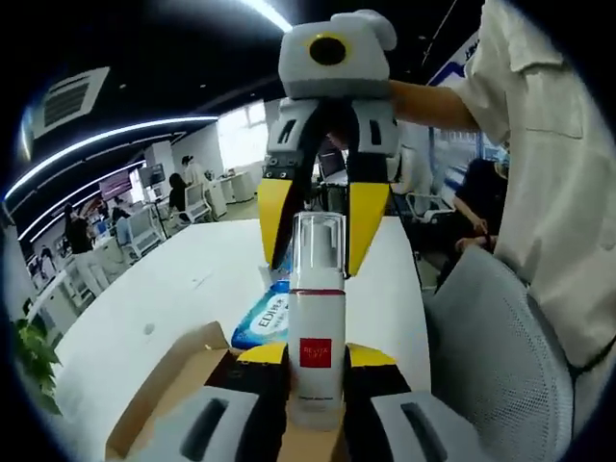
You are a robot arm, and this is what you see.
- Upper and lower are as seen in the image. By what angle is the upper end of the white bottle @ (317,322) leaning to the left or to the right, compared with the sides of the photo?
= 1 degree right
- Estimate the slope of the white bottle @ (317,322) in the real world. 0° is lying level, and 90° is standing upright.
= 46 degrees
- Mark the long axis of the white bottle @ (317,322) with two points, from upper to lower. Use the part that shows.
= (318,212) and (316,429)
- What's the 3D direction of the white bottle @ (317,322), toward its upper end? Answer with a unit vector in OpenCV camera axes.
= [0.02, -0.94, 0.33]
